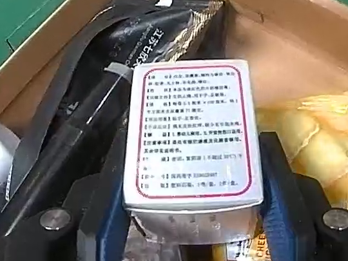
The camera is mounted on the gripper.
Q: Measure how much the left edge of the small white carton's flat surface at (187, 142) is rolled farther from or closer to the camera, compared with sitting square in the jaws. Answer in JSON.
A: {"direction": "farther", "degrees": 4}
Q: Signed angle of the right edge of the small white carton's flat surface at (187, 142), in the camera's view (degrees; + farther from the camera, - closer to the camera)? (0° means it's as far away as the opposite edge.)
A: -6
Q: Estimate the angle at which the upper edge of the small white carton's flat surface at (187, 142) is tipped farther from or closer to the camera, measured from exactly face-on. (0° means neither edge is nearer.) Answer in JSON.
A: {"direction": "farther", "degrees": 30}
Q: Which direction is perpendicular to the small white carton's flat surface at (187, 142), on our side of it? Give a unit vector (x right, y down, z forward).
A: x=-0.11, y=-0.52, z=-0.85
